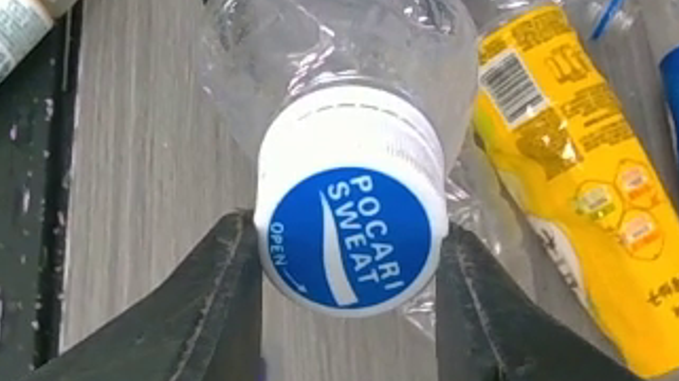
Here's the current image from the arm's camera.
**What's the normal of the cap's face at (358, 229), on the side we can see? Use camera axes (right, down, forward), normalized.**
x=0.03, y=0.38, z=-0.92

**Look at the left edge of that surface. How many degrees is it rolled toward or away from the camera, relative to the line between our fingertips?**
toward the camera by 4 deg

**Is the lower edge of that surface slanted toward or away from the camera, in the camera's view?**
away from the camera

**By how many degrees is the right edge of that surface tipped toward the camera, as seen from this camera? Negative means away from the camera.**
-3

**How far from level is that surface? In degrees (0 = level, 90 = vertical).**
41 deg

